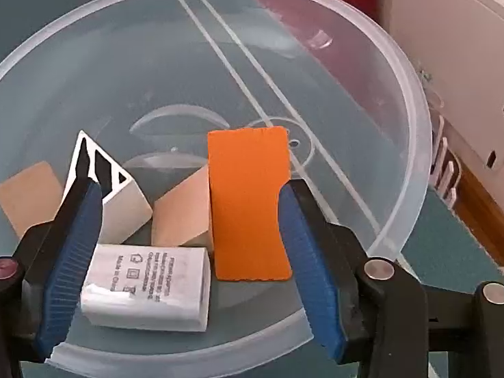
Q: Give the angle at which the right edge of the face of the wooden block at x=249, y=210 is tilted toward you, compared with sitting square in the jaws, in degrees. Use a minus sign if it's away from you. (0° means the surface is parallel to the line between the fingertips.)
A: 8
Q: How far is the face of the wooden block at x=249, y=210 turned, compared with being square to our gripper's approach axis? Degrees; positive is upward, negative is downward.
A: 18
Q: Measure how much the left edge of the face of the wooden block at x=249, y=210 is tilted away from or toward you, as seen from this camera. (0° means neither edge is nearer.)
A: 1 degree toward.
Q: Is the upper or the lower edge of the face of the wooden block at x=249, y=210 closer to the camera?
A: Upper.
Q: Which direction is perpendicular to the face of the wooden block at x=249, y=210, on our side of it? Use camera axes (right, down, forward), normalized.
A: (0.02, 0.20, -0.98)
